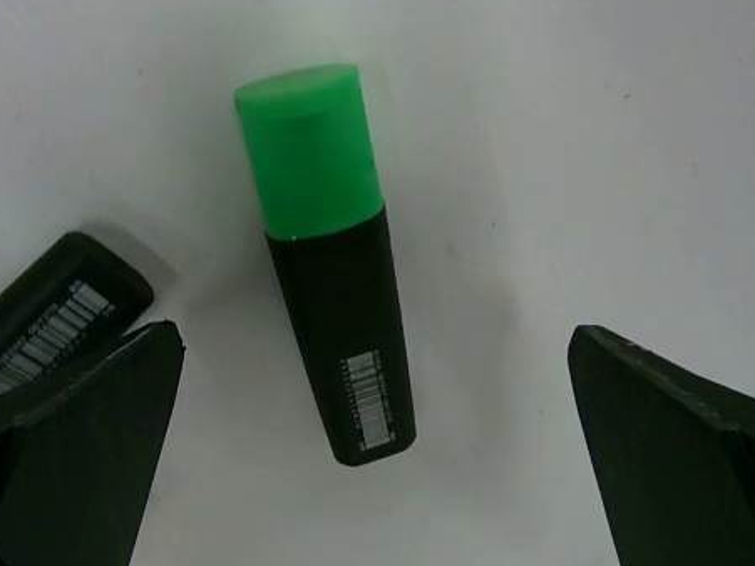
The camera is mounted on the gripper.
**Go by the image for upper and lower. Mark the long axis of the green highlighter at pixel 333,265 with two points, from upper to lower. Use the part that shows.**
294,71 and 374,461

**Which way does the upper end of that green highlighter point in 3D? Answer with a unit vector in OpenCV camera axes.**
[-0.14, -0.83, -0.54]

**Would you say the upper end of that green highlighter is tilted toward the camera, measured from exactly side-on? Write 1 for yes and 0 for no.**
1

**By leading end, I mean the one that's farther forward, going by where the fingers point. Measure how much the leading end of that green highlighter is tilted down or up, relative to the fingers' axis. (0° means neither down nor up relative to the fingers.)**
up by 71°

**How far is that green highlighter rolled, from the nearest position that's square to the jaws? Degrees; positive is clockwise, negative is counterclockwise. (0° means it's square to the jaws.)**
-8

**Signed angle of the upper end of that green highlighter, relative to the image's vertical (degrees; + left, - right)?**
12

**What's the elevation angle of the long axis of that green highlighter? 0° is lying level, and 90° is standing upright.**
2°

